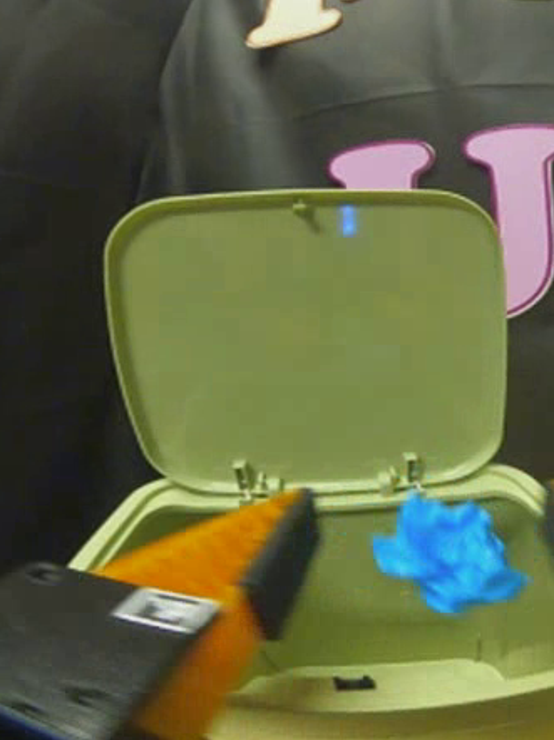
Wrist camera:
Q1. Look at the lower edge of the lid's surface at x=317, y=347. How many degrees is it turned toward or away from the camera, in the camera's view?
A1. 13° away from the camera

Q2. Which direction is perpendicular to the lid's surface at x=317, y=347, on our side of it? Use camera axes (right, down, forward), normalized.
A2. x=-0.09, y=0.27, z=-0.96

